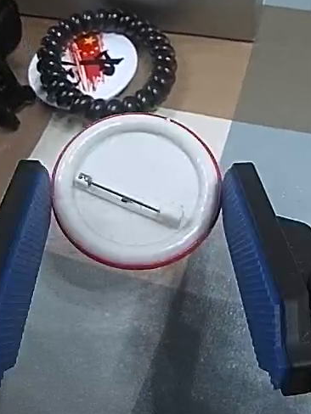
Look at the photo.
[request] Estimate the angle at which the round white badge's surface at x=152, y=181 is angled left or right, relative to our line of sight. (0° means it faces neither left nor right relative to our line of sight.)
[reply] left by 1 degree
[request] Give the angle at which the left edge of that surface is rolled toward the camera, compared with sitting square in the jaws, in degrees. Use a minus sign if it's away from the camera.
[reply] -2
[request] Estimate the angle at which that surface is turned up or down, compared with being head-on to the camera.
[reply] up by 22 degrees
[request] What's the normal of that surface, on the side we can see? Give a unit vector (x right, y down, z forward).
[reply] x=-0.01, y=-0.33, z=-0.94
